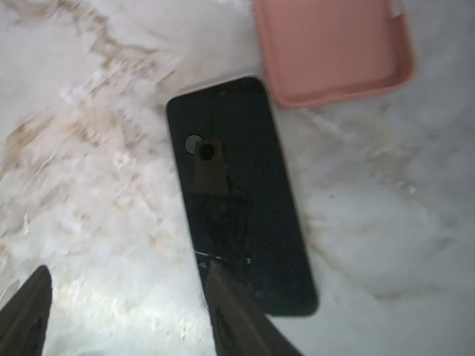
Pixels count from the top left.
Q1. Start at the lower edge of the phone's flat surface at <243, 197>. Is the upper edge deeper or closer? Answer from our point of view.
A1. closer

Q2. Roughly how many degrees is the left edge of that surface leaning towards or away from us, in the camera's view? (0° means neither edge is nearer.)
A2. towards by 6°

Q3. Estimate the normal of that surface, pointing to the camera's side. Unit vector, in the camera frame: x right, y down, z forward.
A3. [0.09, 0.08, -0.99]

